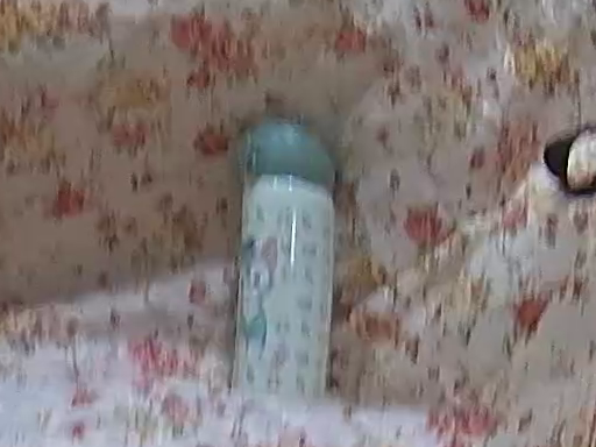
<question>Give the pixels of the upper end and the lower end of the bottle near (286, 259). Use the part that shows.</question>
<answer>(285, 121) and (278, 397)</answer>
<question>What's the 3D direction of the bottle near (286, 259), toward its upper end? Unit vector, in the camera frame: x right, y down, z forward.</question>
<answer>[0.08, -0.97, 0.21]</answer>
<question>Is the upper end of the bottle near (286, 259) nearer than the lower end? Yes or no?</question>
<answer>No</answer>
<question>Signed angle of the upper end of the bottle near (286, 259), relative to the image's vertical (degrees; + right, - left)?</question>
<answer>1</answer>
